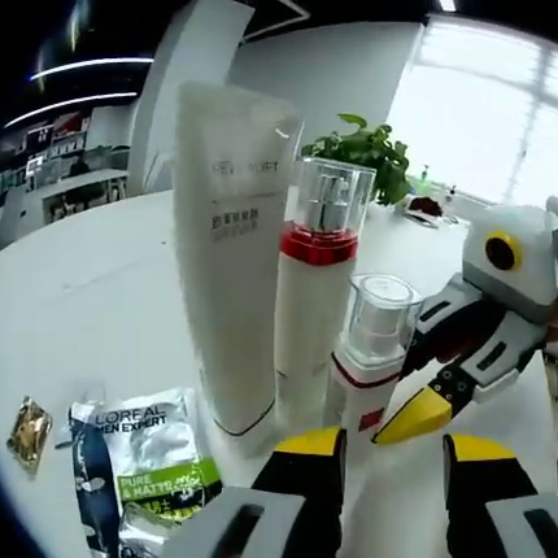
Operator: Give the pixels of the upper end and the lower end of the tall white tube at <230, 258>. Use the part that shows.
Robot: <255, 83> and <251, 434>
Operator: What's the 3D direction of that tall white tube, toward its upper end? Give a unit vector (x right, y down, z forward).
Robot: x=0.04, y=-0.92, z=-0.39
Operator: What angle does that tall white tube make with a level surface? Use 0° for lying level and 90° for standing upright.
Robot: 87 degrees
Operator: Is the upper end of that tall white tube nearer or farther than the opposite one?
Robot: nearer
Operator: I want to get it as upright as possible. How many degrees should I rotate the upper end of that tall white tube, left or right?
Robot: turn it 1 degree right
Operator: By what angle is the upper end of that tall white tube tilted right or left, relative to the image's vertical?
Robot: 1 degree right
